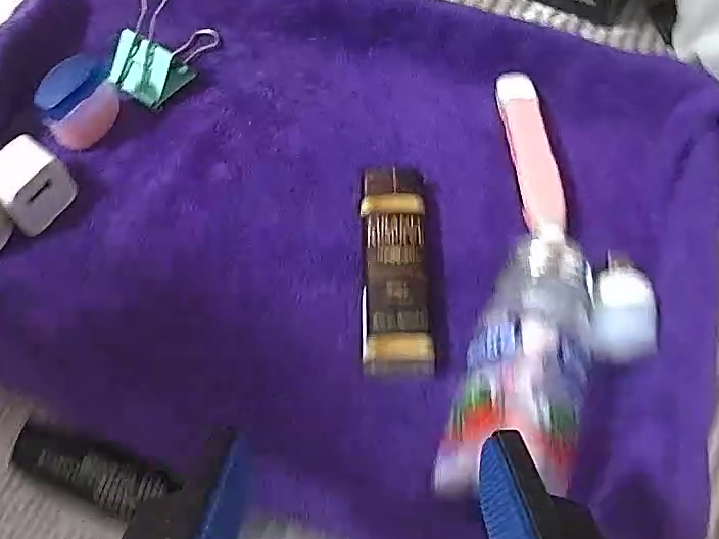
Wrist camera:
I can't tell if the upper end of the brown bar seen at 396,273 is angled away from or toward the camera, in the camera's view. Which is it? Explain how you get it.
Ends: upper 387,169; lower 404,377
Axis, lower to upper (right, down, forward): (-0.04, -0.86, 0.51)
Result: Away.
